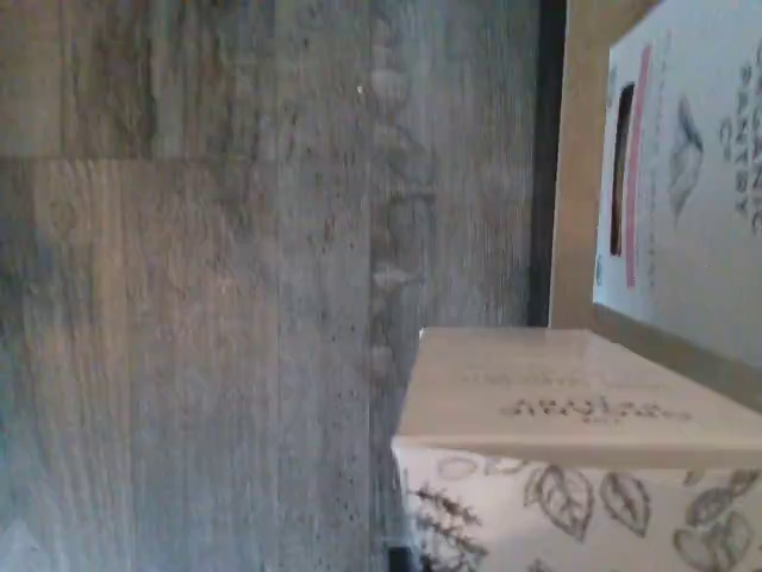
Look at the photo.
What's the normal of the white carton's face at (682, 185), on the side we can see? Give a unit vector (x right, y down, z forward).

(-1.00, -0.01, 0.04)

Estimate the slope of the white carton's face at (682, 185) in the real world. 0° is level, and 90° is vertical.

88°

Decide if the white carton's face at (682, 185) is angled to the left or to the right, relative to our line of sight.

To the left

